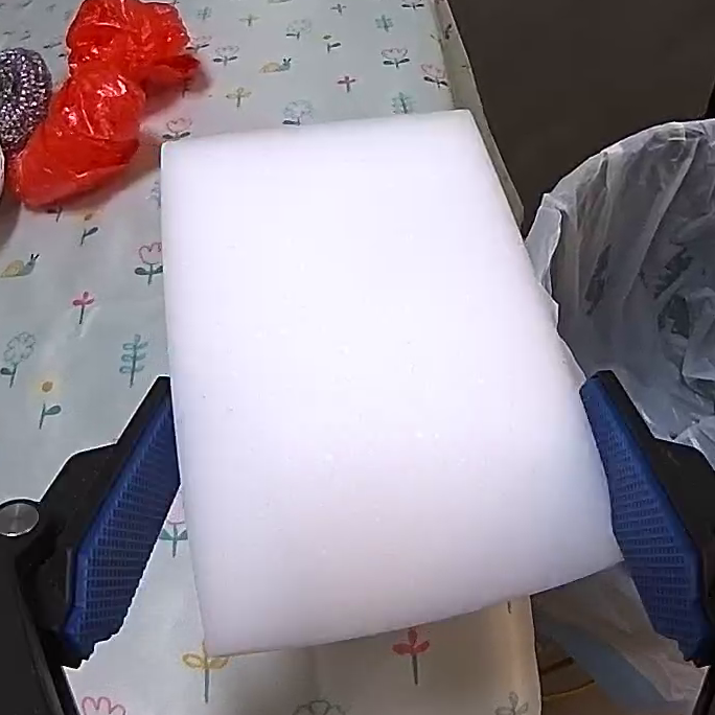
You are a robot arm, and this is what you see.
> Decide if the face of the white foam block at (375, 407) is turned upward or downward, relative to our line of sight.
Upward.
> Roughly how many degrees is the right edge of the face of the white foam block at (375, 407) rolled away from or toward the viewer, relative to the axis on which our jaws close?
Away from the viewer by 5 degrees.
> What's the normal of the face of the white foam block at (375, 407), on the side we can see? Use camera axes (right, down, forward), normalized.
[0.04, -0.38, -0.92]
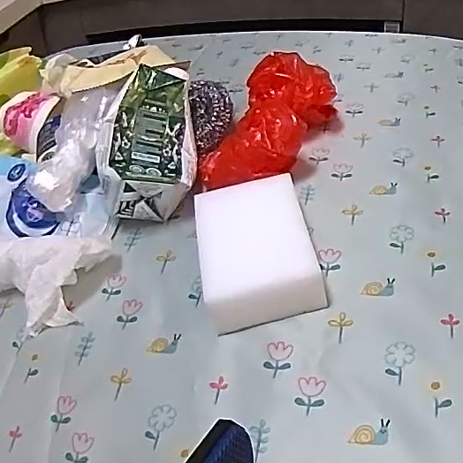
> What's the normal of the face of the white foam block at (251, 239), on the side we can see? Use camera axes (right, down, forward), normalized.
[-0.21, -0.72, -0.66]
